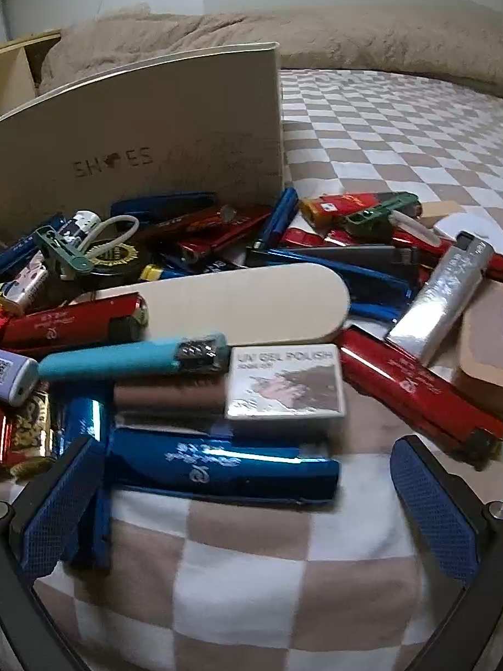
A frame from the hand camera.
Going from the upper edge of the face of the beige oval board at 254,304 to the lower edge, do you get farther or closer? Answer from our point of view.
closer

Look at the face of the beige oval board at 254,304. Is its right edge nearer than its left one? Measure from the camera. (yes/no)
yes

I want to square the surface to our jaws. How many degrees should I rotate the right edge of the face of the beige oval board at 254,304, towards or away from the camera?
turn it away from the camera by 8°

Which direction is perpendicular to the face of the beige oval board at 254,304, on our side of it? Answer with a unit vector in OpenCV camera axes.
[-0.14, -0.35, -0.93]

